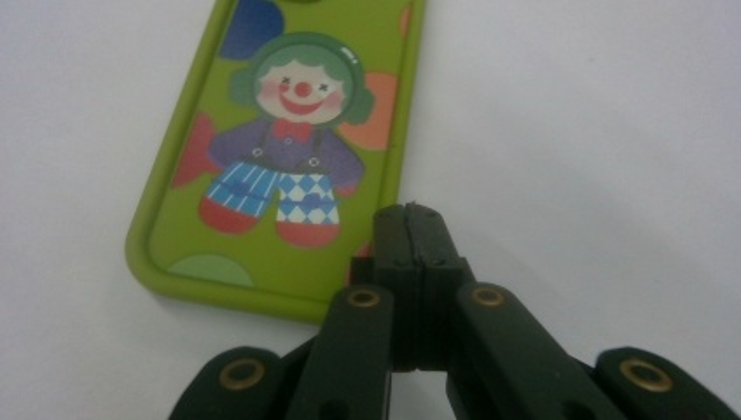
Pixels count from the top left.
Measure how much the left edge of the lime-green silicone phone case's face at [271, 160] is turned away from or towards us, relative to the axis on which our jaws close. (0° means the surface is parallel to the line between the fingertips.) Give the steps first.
Normal (right, down, forward): [0.03, -0.28, -0.96]
Line between the fingertips: [1.00, 0.01, 0.01]
Result: 1° towards

